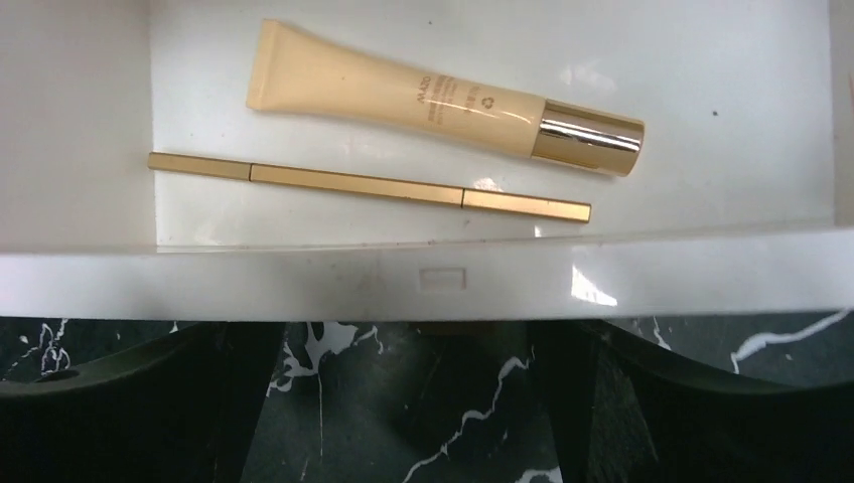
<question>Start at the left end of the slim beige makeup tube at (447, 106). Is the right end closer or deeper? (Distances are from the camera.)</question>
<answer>closer</answer>
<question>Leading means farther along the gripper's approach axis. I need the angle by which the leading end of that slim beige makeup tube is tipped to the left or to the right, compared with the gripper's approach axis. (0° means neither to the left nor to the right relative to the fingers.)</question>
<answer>to the left by 71°</answer>
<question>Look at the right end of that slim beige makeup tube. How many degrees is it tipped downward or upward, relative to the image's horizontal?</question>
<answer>downward by 14°</answer>
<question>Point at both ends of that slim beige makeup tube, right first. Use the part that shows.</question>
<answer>(637, 155) and (251, 57)</answer>
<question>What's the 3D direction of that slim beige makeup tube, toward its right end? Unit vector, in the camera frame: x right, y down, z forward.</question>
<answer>x=0.94, y=0.29, z=-0.16</answer>
